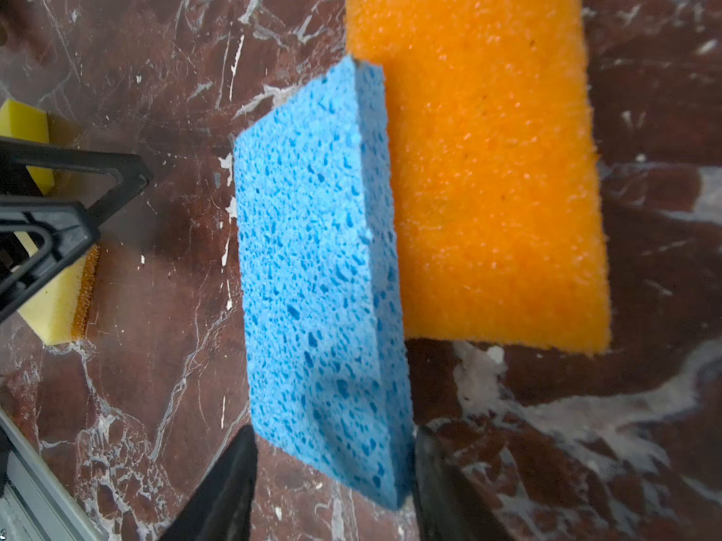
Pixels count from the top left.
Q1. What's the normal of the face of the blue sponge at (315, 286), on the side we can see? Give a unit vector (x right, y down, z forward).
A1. (-0.65, 0.07, -0.76)

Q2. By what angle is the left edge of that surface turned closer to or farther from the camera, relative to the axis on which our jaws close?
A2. 47 deg farther.

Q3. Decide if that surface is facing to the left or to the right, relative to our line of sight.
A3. Left.

